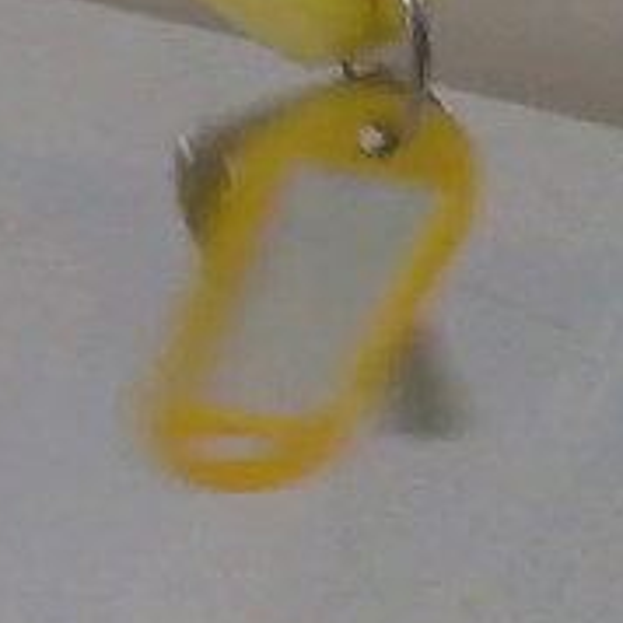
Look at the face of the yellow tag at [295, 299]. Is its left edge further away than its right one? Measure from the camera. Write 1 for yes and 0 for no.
0

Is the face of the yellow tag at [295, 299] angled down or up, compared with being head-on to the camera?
down

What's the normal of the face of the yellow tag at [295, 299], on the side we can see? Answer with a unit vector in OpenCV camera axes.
(0.13, 0.55, -0.82)

